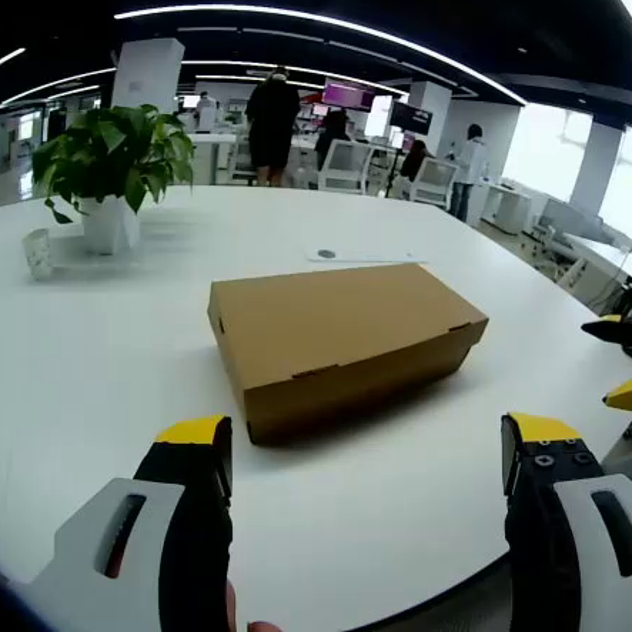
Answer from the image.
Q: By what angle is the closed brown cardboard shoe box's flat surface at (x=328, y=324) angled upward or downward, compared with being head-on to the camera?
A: Up by 52°.
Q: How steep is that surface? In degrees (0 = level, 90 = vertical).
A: 0°.
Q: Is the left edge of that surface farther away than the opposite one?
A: Nope.
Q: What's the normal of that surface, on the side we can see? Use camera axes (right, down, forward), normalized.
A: x=0.11, y=-0.80, z=-0.59
